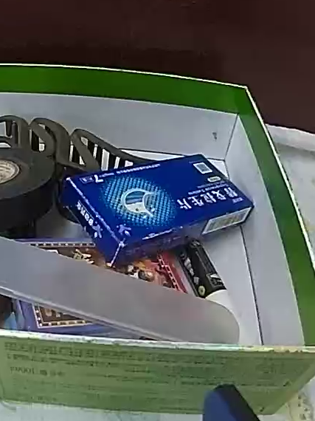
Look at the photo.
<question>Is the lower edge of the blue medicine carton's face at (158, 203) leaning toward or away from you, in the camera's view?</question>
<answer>toward me</answer>
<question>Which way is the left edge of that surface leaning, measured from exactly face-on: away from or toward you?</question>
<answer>toward me</answer>
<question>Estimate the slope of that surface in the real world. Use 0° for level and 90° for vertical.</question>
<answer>5°</answer>
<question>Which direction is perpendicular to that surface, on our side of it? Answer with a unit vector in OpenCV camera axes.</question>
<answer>(0.25, -0.72, -0.64)</answer>
